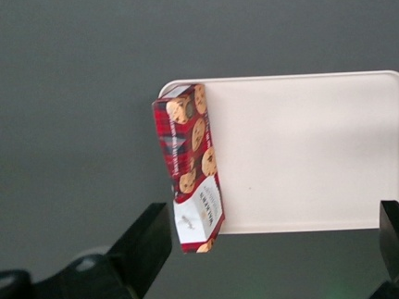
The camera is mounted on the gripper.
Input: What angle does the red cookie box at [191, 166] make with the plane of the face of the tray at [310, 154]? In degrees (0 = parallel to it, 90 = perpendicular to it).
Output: 0 degrees.
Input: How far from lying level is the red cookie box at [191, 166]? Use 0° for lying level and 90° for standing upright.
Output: 0 degrees.
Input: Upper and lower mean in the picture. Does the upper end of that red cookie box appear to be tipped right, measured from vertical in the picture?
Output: No.
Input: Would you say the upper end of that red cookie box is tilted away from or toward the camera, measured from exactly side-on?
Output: Toward the camera.
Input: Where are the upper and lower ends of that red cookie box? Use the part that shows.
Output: [176, 86] and [207, 251]
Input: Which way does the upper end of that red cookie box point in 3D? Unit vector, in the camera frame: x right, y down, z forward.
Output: x=-0.18, y=-0.92, z=-0.36
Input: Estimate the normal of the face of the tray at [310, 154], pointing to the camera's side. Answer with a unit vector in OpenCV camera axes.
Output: x=-0.27, y=0.39, z=-0.88
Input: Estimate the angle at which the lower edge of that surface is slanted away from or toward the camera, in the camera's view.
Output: Away from the camera by 24 degrees.
